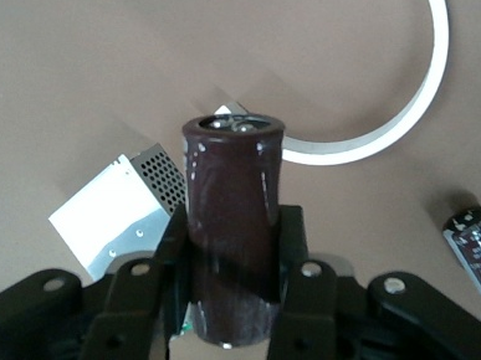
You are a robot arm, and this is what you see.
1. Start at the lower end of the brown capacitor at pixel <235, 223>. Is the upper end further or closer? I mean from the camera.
closer
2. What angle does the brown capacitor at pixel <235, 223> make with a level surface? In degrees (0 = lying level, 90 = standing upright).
3 deg
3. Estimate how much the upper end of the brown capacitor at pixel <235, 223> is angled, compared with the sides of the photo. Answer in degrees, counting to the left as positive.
1
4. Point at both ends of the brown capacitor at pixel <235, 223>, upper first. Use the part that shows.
<234, 114> and <236, 346>
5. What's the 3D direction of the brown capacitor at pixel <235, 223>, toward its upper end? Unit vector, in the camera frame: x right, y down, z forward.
[-0.01, -0.94, -0.35]
